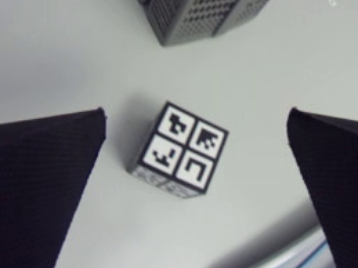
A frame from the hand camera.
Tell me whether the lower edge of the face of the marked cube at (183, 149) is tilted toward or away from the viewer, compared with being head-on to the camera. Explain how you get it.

Normal (right, down, forward): x=0.27, y=-0.25, z=-0.93
Result: toward the viewer

